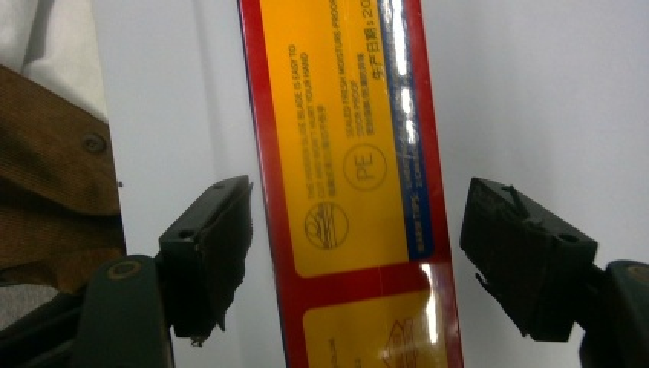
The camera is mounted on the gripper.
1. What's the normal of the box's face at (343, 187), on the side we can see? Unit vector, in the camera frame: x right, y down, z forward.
[0.06, 0.03, -1.00]
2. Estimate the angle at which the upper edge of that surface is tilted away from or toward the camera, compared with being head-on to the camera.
Toward by 2°
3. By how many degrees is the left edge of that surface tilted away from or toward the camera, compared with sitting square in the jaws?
Toward by 3°
